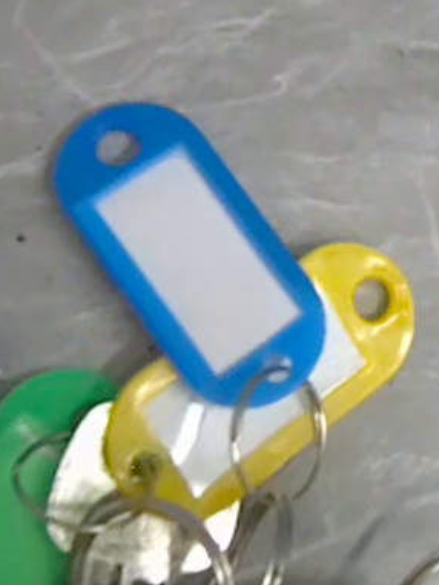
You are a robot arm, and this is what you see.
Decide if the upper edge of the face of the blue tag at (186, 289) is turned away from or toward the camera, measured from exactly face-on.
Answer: away
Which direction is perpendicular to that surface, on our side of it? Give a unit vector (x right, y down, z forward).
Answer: (-0.07, -0.25, -0.97)
